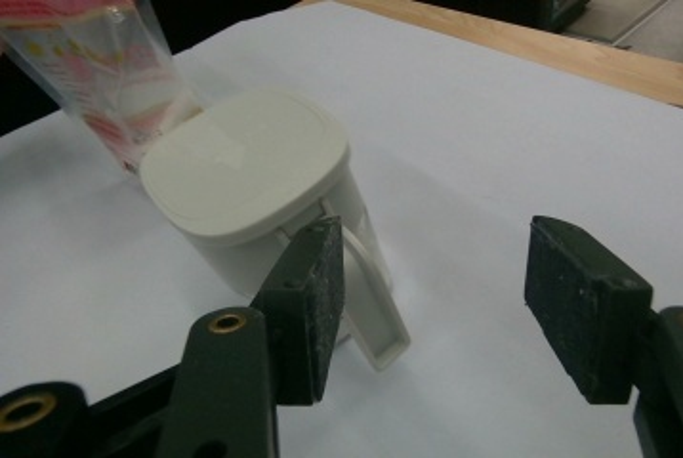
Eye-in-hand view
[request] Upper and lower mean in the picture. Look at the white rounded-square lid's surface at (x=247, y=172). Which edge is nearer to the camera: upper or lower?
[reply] Lower
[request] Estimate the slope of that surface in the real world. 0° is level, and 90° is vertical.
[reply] 2°
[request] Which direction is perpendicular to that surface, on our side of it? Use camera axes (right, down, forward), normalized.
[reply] (-0.27, -0.63, -0.73)
